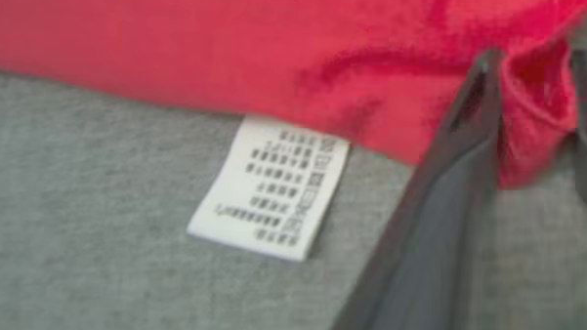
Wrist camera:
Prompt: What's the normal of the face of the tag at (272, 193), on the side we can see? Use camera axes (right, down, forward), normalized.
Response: (-0.54, -0.27, -0.79)

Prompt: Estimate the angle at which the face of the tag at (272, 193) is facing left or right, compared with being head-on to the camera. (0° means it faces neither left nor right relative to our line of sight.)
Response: 36° left

